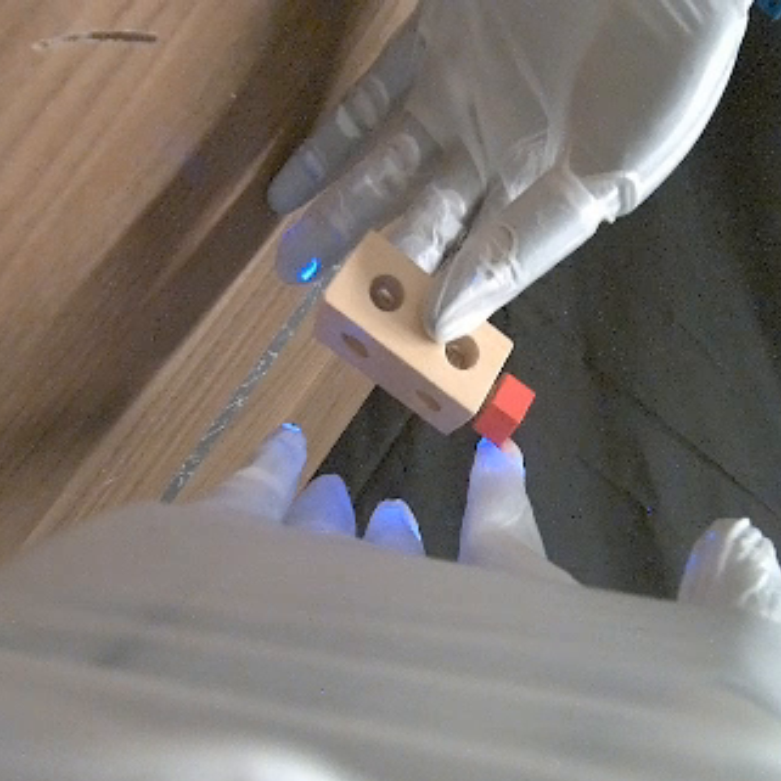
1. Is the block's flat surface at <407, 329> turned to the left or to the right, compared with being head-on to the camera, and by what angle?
To the right by 11 degrees
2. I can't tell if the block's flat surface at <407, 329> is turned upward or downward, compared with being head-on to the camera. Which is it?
Upward
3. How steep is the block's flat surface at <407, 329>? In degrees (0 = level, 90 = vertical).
80 degrees
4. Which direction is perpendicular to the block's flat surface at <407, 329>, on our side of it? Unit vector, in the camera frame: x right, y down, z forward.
[0.15, -0.29, -0.95]
